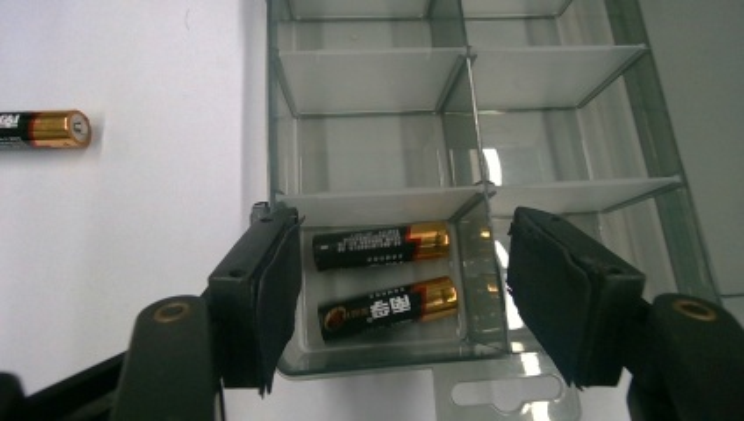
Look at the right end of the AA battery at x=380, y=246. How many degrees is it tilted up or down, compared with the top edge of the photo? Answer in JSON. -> {"direction": "up", "degrees": 7}
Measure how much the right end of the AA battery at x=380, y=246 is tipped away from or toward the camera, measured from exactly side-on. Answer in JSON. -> {"direction": "away", "degrees": 4}
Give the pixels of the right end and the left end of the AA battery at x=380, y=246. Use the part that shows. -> x=447, y=237 and x=314, y=254
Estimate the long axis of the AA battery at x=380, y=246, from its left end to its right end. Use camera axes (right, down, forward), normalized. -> [0.99, -0.12, 0.05]
